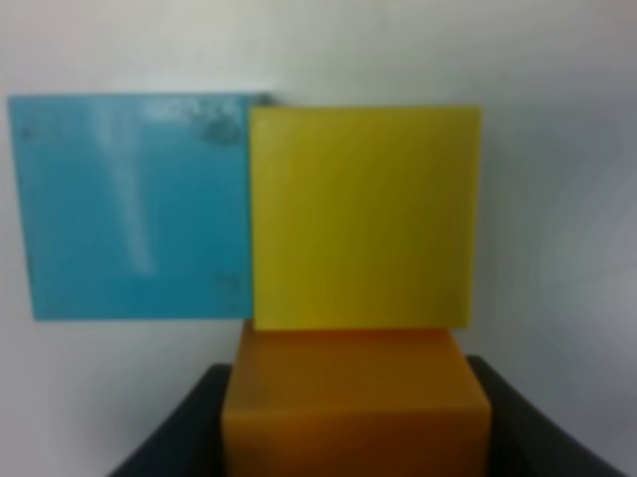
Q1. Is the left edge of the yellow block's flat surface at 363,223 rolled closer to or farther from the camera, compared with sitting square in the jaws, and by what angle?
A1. 1° farther

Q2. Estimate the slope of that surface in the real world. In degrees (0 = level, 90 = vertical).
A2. 3°

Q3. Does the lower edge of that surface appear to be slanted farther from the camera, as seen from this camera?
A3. yes

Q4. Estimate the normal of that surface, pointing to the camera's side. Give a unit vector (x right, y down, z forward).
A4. x=0.02, y=0.18, z=-0.98

